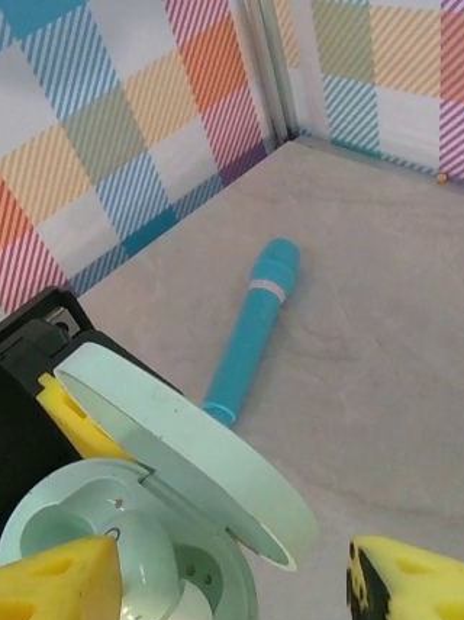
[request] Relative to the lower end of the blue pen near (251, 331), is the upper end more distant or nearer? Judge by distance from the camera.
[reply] more distant
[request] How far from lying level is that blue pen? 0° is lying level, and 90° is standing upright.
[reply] 5 degrees
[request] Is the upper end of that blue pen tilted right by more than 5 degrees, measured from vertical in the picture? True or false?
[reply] true
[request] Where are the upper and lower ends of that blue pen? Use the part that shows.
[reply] (286, 239) and (217, 421)
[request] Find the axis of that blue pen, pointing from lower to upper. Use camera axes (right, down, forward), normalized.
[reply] x=0.32, y=-0.77, z=0.55
